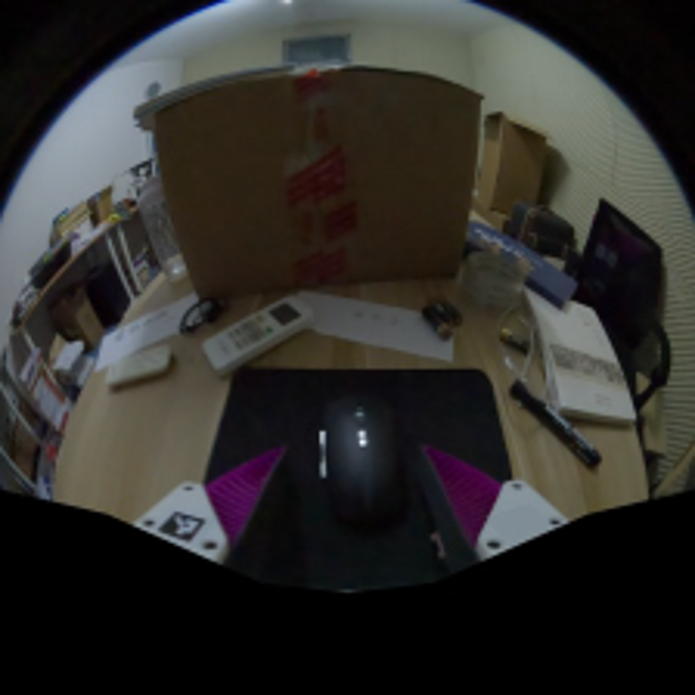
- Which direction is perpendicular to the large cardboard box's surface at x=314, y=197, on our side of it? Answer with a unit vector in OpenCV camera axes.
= [0.13, 0.72, -0.69]
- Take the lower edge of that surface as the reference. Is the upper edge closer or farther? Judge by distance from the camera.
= closer
